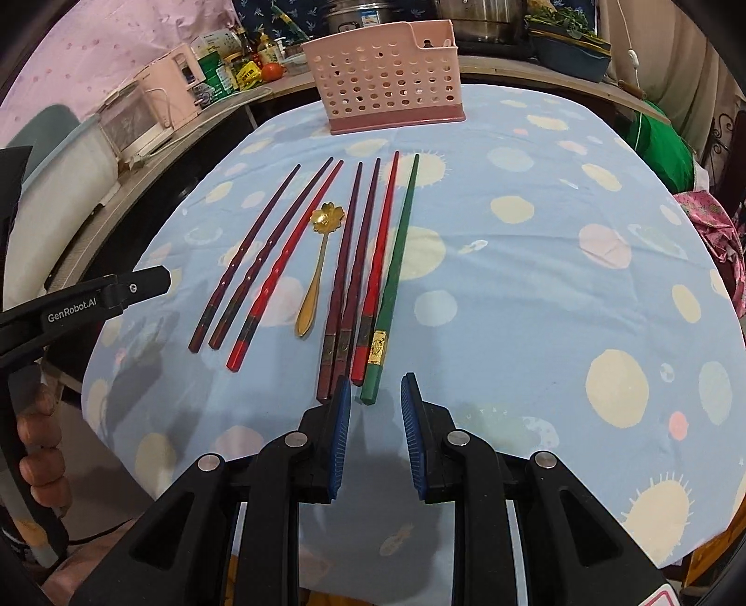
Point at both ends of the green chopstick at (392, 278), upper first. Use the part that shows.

(417, 153) and (366, 404)

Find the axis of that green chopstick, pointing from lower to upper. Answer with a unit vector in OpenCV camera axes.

(0.20, -0.82, 0.54)

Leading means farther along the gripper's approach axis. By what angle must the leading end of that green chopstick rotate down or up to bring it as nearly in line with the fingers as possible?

Turn it down by 44°

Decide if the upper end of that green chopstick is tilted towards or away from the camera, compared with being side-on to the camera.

Away

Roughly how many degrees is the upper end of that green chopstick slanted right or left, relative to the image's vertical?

Right by 12°

